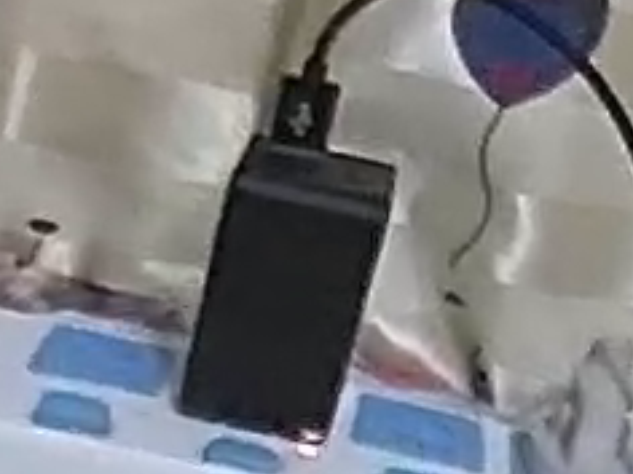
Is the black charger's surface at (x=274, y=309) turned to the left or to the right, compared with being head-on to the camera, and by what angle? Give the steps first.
Normal (right, down, forward): x=-0.04, y=0.32, z=-0.95
Result: 4° to the left.
